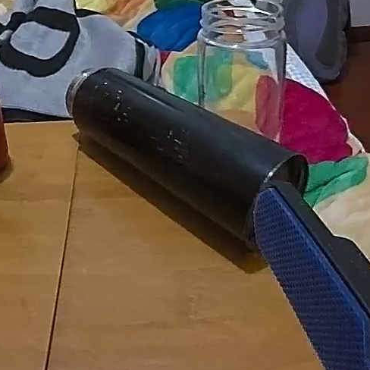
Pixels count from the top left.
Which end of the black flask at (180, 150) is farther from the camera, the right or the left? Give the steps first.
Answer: Ends: right (287, 217); left (71, 82)
Axis, left to right (right, down, forward): [0.67, 0.47, -0.57]
Result: The left end
